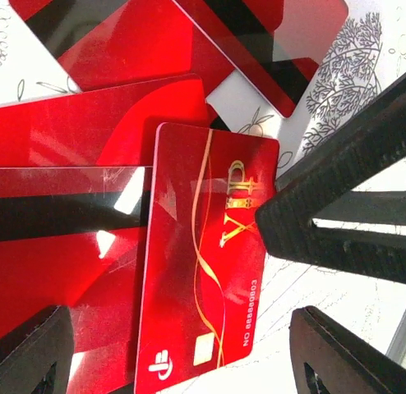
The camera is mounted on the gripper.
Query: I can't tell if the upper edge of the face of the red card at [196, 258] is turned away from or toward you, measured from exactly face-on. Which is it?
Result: toward
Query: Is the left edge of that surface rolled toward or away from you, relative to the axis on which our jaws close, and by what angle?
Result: toward by 31°
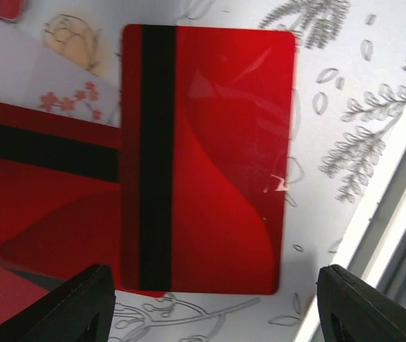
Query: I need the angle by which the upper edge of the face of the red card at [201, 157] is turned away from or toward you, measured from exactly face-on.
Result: toward by 5°
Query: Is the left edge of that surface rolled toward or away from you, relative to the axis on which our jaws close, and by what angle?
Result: toward by 1°
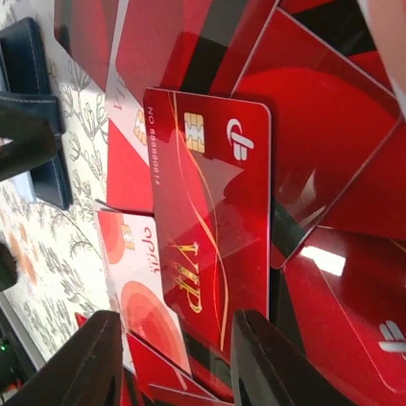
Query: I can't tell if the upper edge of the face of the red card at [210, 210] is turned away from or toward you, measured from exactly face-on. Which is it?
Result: toward
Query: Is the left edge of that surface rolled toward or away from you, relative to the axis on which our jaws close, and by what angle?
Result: away by 52°
